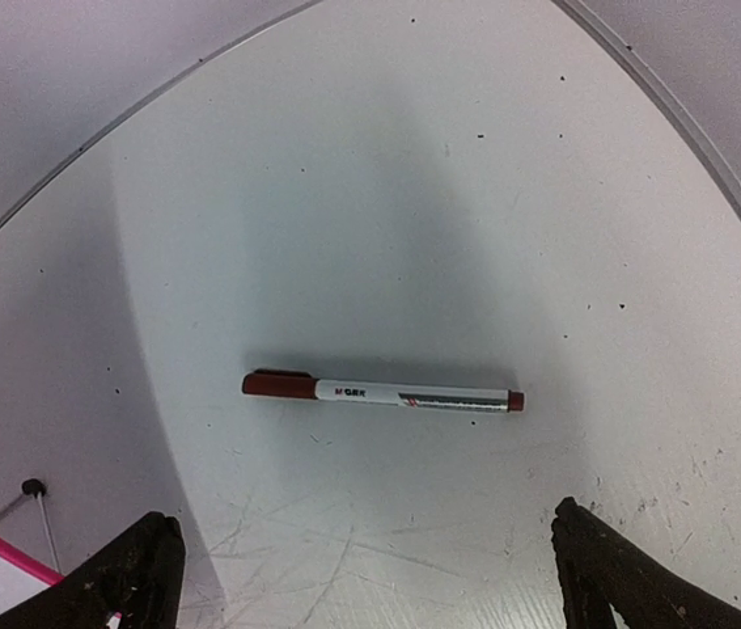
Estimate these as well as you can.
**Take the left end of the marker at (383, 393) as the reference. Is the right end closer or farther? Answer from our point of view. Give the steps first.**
Ends: right (524, 402); left (243, 380)
Axis, left to right (right, down, forward): [0.97, 0.04, -0.23]
Result: closer

